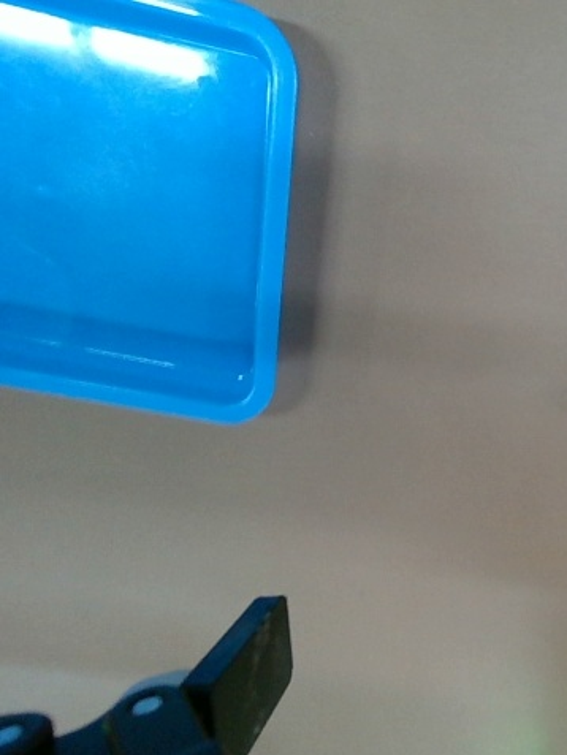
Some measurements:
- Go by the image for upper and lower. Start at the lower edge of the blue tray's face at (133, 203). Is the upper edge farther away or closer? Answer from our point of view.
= Closer.
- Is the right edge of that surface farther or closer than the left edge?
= Closer.
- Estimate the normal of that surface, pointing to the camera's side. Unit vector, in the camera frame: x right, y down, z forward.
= (-0.32, 0.36, -0.87)
